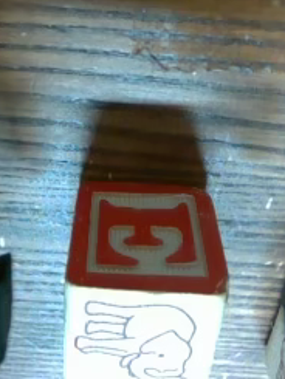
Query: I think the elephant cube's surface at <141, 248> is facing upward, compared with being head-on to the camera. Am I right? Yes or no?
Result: Yes.
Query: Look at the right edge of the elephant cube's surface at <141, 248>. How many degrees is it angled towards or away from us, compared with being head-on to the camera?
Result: 4° away.
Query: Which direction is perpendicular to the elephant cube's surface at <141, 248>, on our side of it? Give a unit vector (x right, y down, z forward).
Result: x=0.06, y=-0.75, z=-0.66
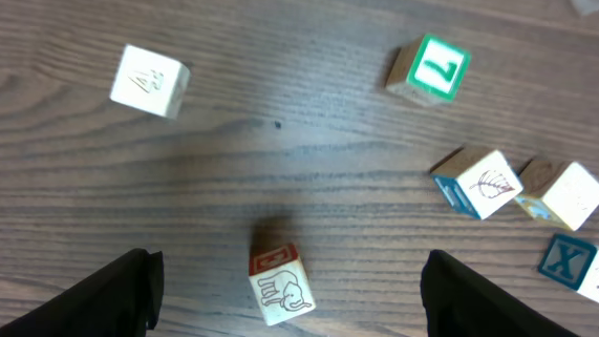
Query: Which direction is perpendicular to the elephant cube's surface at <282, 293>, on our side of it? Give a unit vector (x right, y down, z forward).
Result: x=0.14, y=0.10, z=-0.99
